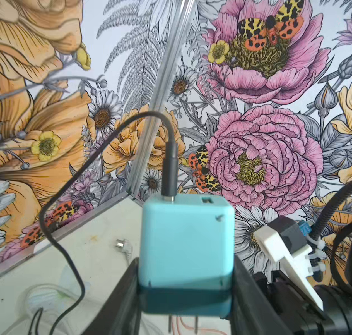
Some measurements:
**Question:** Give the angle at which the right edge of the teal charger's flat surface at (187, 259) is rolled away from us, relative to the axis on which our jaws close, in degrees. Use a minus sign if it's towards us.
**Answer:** -1

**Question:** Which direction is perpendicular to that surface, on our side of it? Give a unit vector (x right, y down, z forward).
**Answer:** x=-0.06, y=0.00, z=-1.00

